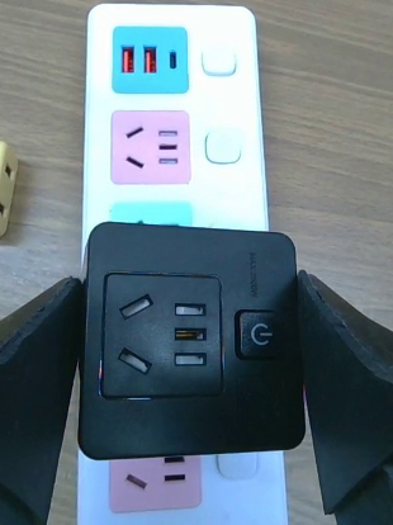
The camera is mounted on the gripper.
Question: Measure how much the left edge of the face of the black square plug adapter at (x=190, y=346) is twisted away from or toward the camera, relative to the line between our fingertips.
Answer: toward by 15°

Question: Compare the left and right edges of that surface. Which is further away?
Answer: right

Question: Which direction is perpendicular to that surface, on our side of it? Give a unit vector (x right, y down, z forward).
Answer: x=0.22, y=-0.21, z=-0.95

